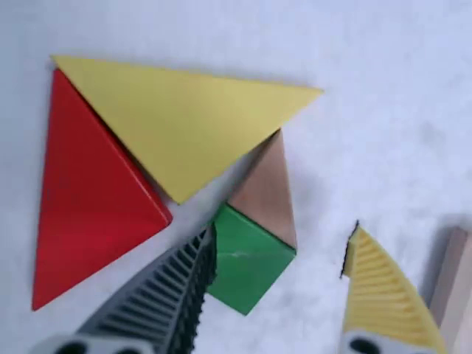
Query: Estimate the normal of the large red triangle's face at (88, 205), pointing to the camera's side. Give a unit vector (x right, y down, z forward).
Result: x=0.00, y=0.21, z=-0.98
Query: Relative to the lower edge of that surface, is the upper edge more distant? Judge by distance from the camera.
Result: no
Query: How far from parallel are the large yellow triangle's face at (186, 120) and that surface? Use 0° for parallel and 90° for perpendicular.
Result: 3°
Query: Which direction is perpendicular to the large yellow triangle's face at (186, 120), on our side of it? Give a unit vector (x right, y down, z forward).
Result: x=0.05, y=0.19, z=-0.98
